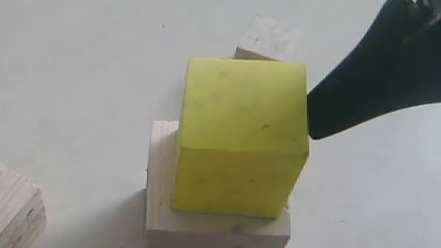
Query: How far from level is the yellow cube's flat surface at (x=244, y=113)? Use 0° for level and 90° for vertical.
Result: 2°
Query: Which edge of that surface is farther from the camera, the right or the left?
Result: Right
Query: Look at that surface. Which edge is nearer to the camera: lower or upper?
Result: Lower
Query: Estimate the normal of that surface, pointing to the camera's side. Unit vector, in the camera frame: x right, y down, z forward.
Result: [0.14, -0.64, -0.75]
